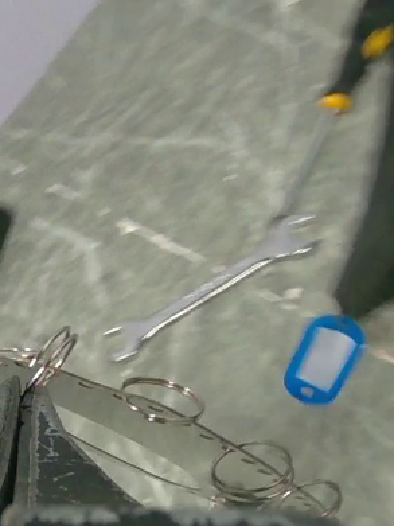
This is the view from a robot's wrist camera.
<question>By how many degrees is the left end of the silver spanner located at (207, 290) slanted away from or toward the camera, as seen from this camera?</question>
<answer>away from the camera by 7 degrees</answer>
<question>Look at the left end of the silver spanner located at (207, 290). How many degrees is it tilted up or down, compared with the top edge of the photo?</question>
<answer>down by 32 degrees</answer>
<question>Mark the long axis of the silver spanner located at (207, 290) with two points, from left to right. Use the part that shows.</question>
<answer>(107, 352) and (316, 222)</answer>
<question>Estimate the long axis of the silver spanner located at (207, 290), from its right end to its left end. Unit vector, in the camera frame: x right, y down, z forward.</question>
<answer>(-0.83, 0.55, 0.10)</answer>
